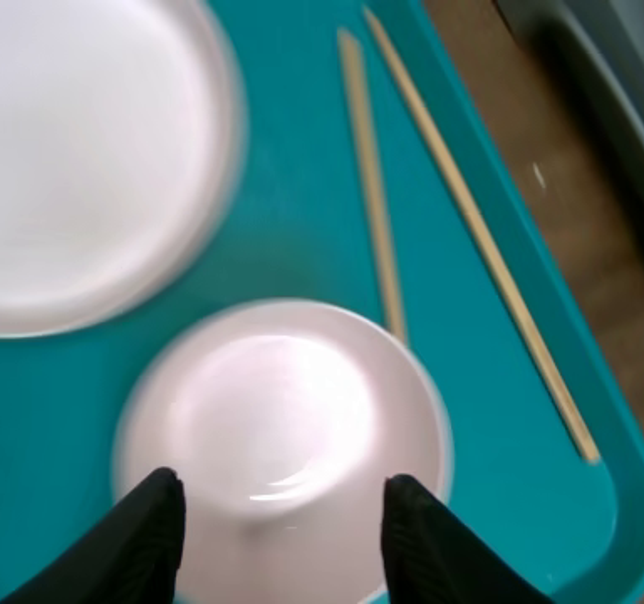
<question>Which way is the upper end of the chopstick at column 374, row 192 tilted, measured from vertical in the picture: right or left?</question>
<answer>left</answer>
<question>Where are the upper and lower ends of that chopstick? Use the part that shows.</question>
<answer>column 347, row 27 and column 399, row 344</answer>
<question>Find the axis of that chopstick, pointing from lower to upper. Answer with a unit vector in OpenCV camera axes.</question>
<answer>[-0.15, -0.99, 0.05]</answer>
